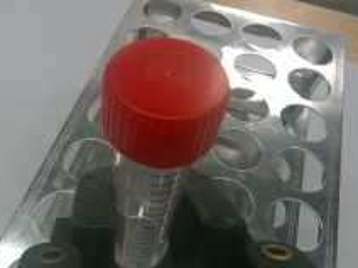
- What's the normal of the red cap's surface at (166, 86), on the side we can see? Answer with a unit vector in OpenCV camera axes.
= (0.13, -0.60, -0.79)
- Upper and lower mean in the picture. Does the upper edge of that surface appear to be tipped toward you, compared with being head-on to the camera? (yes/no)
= no
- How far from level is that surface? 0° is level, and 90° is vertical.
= 5°
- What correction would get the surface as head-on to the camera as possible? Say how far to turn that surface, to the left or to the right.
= turn it 7° to the left
